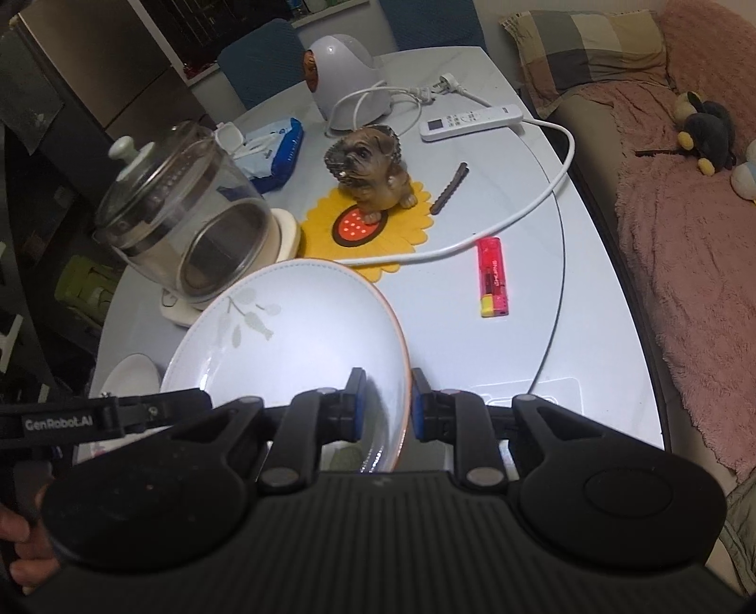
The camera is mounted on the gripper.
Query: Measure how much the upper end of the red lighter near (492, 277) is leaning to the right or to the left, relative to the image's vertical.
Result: 4° left.
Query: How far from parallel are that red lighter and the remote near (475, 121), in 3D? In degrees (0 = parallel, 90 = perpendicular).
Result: 83°.
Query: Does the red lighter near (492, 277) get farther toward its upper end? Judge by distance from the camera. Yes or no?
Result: Yes.
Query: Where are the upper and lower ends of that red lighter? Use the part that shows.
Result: (488, 237) and (494, 317)
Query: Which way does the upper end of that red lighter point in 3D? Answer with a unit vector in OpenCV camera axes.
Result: (0.13, -0.86, 0.50)
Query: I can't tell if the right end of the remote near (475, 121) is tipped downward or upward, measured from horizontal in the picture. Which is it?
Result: Up.
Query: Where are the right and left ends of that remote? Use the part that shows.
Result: (531, 111) and (419, 134)
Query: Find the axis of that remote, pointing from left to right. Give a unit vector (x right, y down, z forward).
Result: (0.94, -0.18, -0.28)
